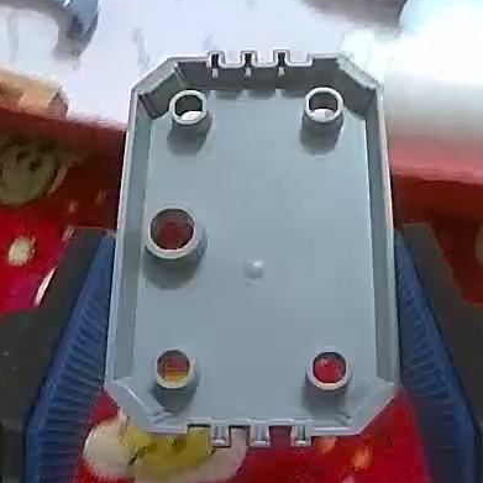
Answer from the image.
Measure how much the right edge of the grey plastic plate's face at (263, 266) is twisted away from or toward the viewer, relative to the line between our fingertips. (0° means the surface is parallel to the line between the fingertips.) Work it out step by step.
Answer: Normal (right, down, forward): [-0.08, -0.39, -0.92]
Line between the fingertips: [1.00, 0.00, -0.02]
Result: 4° toward
